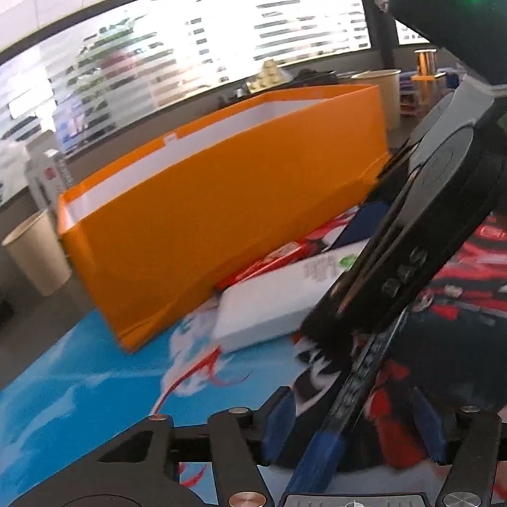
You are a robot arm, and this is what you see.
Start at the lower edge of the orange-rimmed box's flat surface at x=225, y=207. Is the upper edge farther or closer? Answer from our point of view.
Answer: Closer.
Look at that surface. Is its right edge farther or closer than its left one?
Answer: Farther.
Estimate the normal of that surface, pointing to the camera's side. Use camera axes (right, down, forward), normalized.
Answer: [0.49, 0.28, -0.83]
